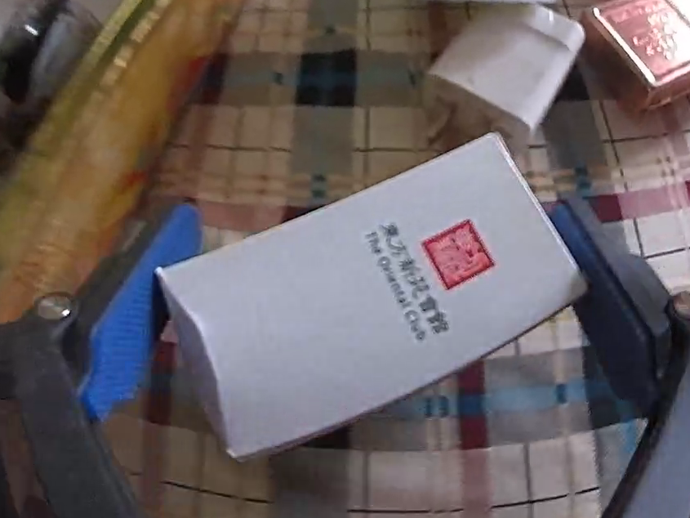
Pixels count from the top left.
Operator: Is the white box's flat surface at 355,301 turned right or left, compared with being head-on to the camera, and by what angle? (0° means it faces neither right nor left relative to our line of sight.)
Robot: 1° right
